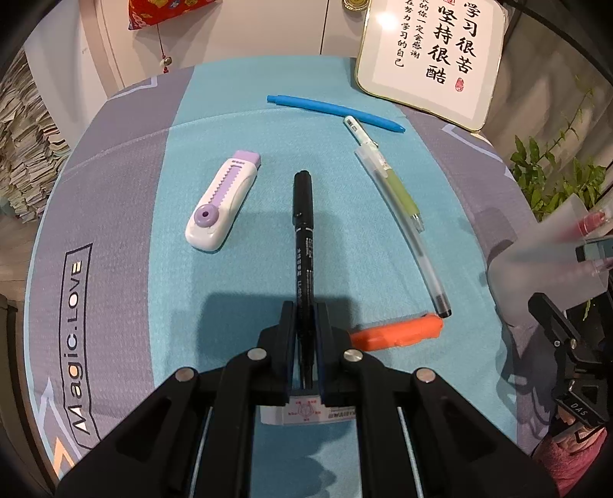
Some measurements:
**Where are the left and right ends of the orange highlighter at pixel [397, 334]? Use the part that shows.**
[350, 343] and [443, 323]

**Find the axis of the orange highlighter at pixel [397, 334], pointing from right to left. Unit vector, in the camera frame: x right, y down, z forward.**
(-0.99, 0.10, -0.04)

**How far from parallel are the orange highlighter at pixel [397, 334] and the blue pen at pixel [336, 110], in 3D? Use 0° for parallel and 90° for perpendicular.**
18 degrees

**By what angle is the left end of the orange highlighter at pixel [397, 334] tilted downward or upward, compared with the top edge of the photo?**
12 degrees down

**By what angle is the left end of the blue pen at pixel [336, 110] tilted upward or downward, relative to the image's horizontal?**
13 degrees up

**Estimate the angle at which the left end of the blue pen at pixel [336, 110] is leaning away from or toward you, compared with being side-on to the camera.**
1 degree toward

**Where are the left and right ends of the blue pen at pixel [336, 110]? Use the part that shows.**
[266, 98] and [405, 130]

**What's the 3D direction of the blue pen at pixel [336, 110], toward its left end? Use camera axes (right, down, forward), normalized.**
(-0.98, -0.21, -0.02)

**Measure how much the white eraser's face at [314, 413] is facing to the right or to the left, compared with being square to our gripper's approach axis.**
5 degrees right

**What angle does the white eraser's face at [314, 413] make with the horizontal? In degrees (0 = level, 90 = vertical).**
4 degrees

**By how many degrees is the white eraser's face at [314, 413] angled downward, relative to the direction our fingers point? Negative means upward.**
-43

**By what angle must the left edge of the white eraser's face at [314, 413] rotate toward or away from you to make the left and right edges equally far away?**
Turn it 6 degrees away from me

